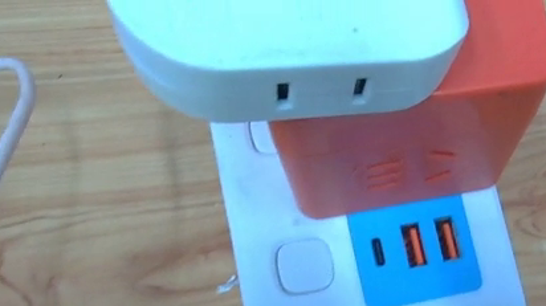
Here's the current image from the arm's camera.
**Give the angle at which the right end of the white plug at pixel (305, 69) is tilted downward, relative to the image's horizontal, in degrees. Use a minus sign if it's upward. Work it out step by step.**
Ends: right (468, 66); left (123, 73)
Result: -1

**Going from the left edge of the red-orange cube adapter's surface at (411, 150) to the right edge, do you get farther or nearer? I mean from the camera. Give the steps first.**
Normal (right, down, forward): (0.15, 0.89, -0.43)
Result: Farther.

